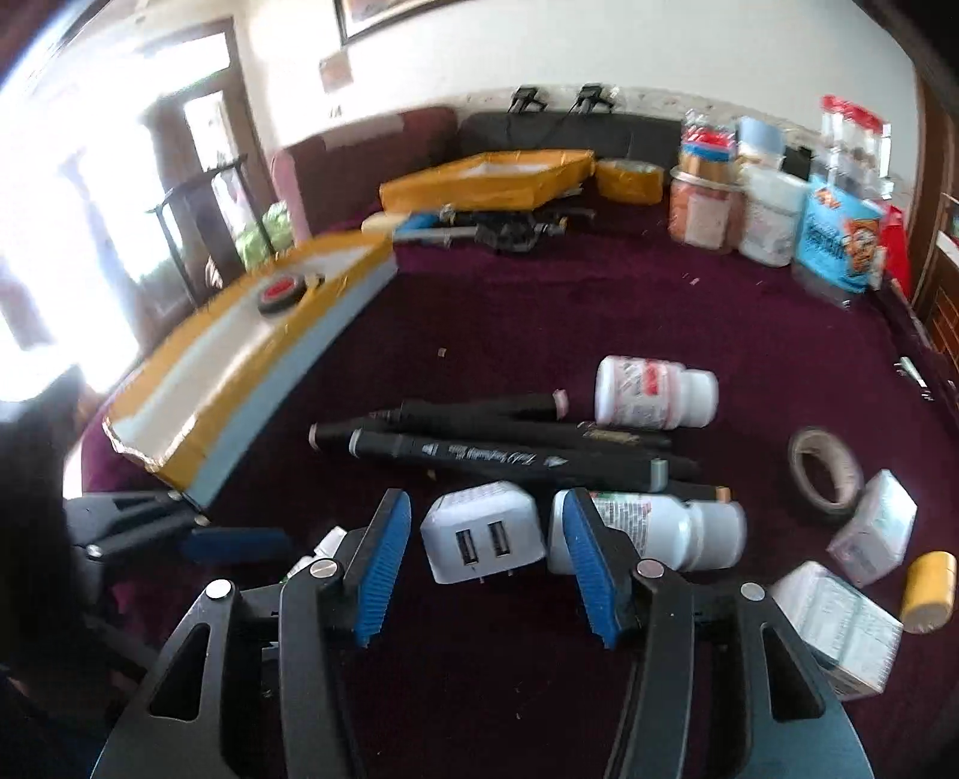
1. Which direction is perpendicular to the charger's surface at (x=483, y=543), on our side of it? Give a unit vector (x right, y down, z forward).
[0.03, -0.18, -0.98]
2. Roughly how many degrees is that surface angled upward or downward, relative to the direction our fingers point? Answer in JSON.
{"direction": "up", "degrees": 23}
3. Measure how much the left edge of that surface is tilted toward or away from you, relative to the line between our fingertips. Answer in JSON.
{"direction": "toward", "degrees": 2}
